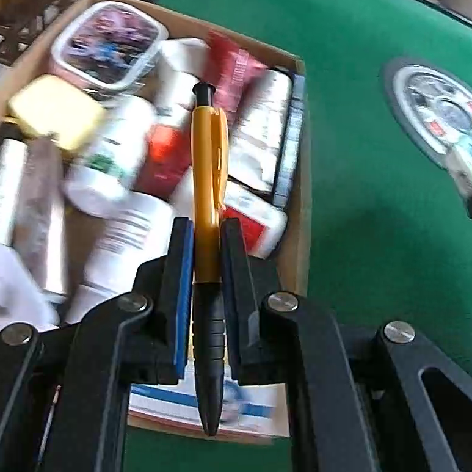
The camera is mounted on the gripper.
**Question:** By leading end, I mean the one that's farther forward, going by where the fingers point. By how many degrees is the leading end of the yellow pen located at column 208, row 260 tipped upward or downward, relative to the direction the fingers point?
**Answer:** 43° up.

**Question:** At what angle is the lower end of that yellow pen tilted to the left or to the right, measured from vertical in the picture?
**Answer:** 0°.

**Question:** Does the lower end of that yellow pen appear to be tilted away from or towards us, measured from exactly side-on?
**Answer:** Towards.

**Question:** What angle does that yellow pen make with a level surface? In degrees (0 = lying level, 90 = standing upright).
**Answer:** 10°.

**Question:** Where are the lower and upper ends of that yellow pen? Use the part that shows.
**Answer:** column 207, row 435 and column 209, row 82

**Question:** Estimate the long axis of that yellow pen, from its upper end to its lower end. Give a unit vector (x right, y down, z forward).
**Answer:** (0.03, 0.96, -0.28)

